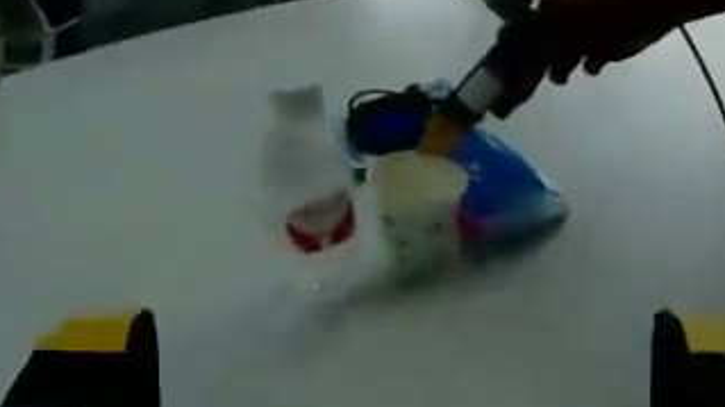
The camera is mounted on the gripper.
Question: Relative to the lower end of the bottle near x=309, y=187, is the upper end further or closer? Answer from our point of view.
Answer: Closer.

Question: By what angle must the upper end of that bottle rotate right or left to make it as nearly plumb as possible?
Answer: Turn it left by 3 degrees.

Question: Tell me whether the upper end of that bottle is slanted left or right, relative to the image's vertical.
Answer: Left.

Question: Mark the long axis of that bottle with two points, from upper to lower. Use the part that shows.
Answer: x=294, y=88 and x=329, y=285

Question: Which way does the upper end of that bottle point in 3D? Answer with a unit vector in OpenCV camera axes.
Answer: x=-0.11, y=-0.85, z=-0.51

